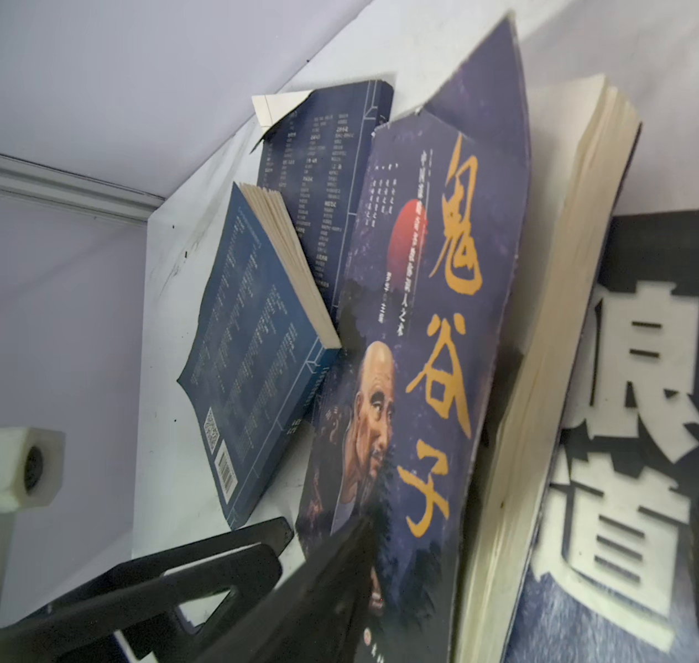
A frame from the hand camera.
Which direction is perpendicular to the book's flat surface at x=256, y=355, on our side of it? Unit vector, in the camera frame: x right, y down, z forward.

(-0.85, 0.06, -0.53)

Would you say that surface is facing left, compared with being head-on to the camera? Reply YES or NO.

YES

